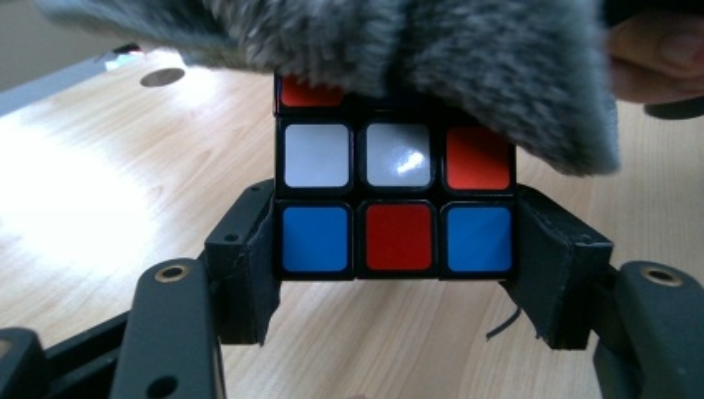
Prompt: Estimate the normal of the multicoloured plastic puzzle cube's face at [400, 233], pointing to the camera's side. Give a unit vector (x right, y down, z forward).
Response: [-0.01, -0.06, -1.00]

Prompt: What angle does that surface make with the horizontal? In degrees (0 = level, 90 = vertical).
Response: 43°

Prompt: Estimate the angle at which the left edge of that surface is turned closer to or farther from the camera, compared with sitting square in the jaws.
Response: Farther by 1°

